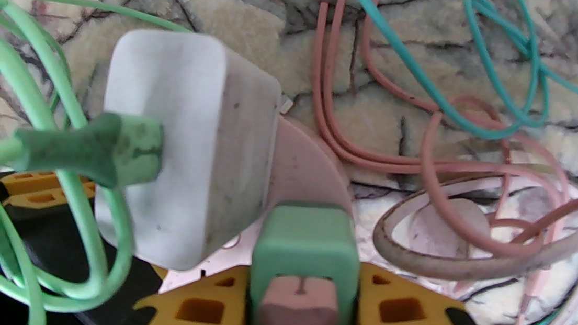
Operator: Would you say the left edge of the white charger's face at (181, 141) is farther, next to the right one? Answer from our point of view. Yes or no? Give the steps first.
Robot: Normal (right, down, forward): (-0.15, 0.11, -0.98)
Result: yes
